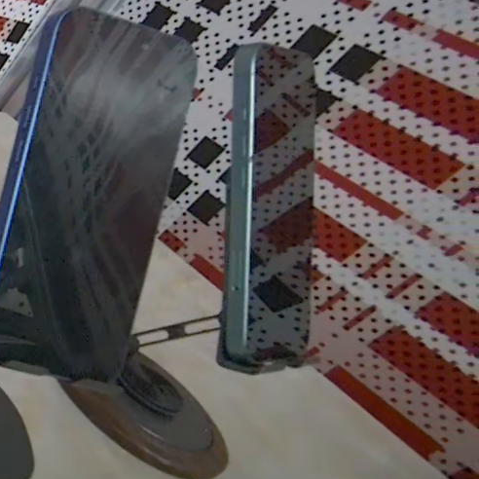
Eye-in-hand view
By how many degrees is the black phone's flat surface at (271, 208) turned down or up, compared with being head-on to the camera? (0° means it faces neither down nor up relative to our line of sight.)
down by 1 deg
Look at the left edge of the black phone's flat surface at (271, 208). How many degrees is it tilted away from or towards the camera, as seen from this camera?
towards the camera by 71 deg
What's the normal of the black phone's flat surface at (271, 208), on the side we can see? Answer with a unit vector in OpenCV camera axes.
(0.94, 0.03, -0.35)
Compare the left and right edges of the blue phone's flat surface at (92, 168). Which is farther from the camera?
the right edge
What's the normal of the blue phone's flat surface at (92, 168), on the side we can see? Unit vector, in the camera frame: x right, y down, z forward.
(0.80, 0.13, -0.59)
